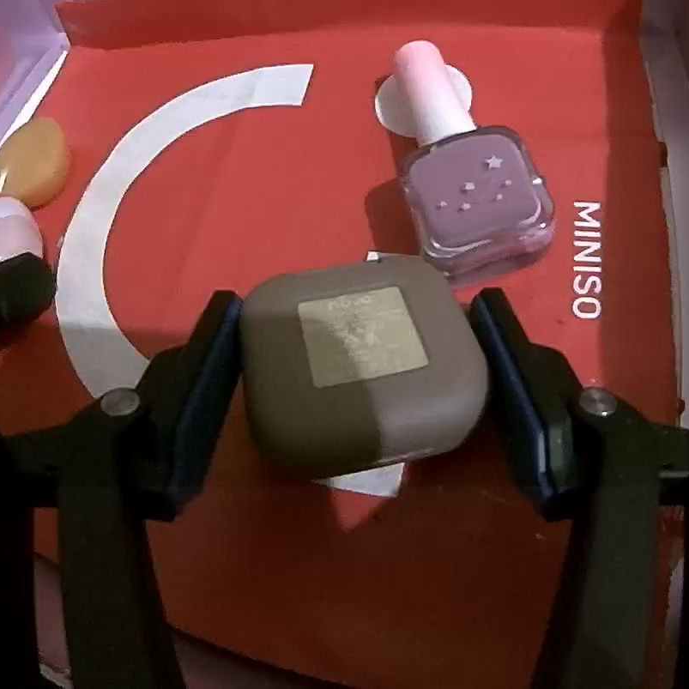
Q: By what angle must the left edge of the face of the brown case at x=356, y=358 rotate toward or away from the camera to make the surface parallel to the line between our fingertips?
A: turn it 2° toward the camera
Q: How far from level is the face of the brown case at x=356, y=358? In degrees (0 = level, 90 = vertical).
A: 21°
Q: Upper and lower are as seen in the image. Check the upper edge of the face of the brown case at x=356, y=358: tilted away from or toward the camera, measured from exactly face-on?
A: away
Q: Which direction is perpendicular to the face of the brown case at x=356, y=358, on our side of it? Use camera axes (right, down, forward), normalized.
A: x=-0.04, y=-0.59, z=-0.80
